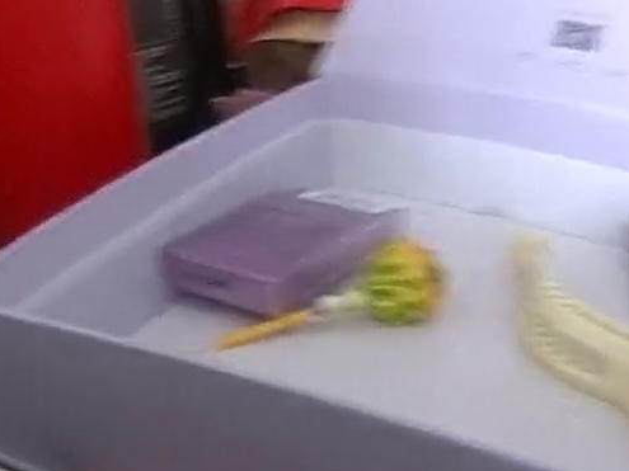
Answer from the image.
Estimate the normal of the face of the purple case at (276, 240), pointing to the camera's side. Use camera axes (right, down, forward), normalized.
x=0.01, y=-0.92, z=-0.40
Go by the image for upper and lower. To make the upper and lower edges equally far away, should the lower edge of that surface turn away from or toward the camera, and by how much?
Turn it away from the camera by 66°
